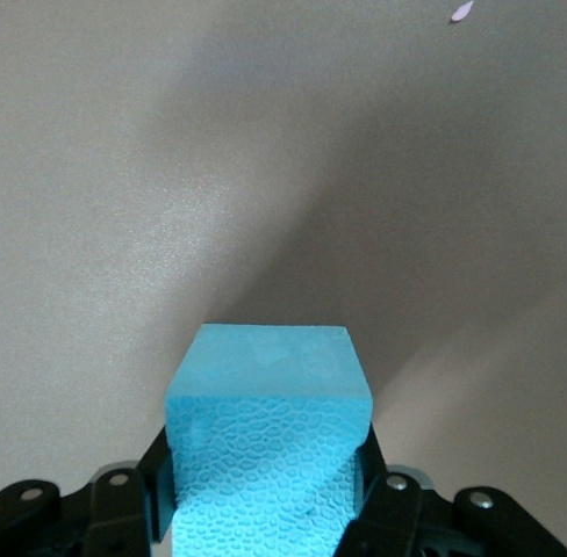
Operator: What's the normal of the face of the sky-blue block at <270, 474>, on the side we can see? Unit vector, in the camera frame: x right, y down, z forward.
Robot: [0.03, 0.15, -0.99]
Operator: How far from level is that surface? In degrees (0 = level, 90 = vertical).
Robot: 5 deg
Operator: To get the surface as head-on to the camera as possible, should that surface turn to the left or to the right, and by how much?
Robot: turn it 1 deg left
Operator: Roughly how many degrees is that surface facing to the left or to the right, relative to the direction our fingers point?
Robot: 4 deg right
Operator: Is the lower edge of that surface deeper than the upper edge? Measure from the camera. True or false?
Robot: true
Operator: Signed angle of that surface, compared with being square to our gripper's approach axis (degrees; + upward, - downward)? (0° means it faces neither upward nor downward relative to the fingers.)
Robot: -4
